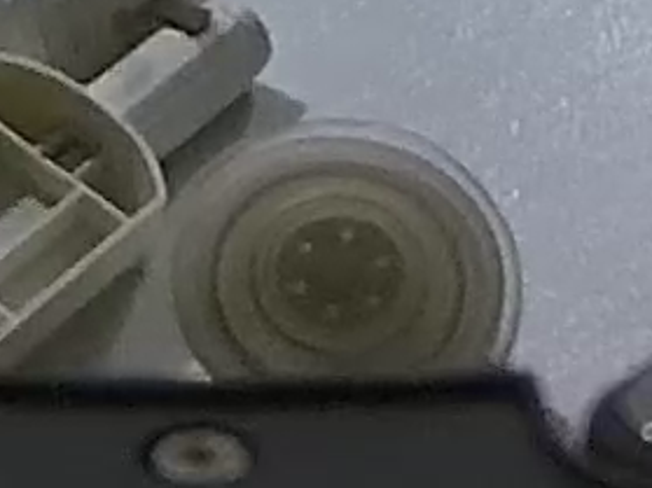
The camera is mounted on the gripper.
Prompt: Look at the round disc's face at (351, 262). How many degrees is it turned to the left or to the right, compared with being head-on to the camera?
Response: Left by 6°

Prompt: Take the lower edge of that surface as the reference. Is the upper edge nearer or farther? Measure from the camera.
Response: Nearer

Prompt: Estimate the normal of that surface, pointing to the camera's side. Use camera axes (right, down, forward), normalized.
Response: (-0.12, 0.32, -0.94)

